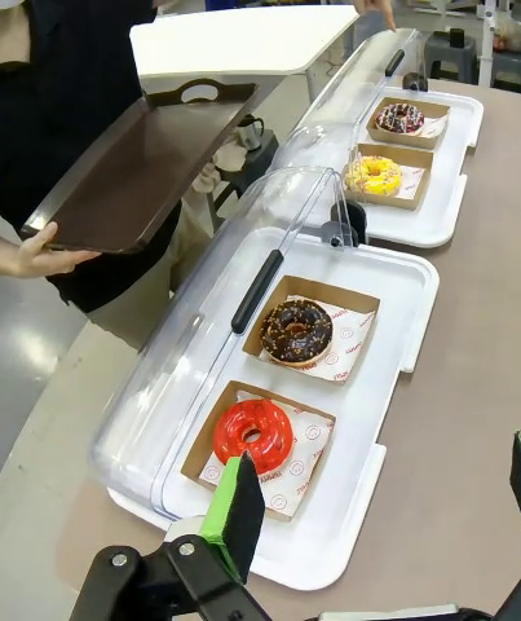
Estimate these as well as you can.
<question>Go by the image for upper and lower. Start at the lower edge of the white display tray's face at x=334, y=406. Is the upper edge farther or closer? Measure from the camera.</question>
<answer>Farther.</answer>
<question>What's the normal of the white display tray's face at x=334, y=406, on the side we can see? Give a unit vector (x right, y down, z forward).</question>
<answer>[-0.20, -0.57, -0.80]</answer>
